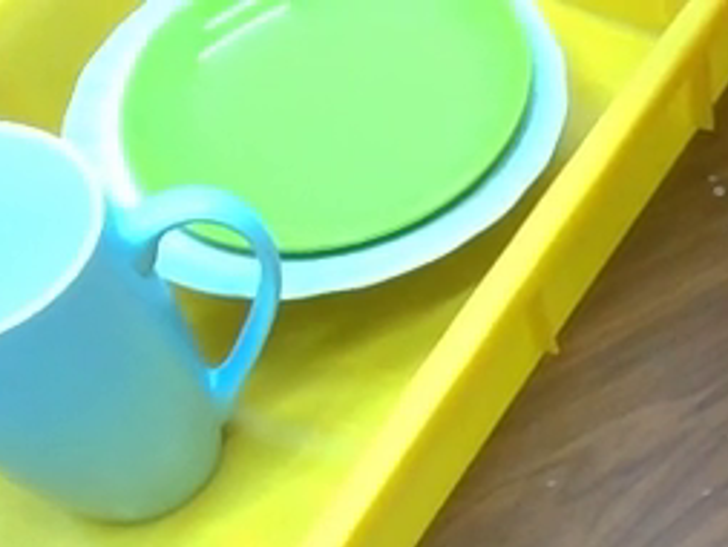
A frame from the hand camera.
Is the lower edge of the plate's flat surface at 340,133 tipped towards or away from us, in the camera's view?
Towards.

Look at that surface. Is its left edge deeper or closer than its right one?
Deeper.

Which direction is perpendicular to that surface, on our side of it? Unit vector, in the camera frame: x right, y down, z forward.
x=-0.31, y=-0.63, z=-0.71

